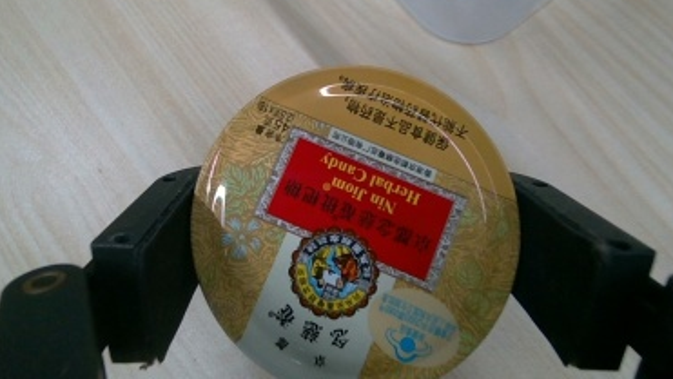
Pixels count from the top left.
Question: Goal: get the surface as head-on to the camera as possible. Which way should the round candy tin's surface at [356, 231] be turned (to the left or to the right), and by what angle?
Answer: turn it left by 6°

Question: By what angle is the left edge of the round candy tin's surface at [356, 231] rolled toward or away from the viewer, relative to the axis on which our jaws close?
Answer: away by 2°

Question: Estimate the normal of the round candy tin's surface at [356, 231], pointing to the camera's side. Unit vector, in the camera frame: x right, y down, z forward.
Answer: [0.05, -0.01, -1.00]

